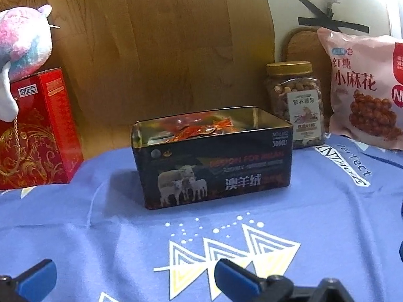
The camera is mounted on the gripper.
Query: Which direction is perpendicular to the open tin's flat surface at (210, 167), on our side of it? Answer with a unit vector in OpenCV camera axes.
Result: (0.23, 0.34, -0.91)
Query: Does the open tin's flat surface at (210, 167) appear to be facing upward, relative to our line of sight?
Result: No
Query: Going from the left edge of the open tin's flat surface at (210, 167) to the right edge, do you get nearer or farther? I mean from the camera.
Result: Farther
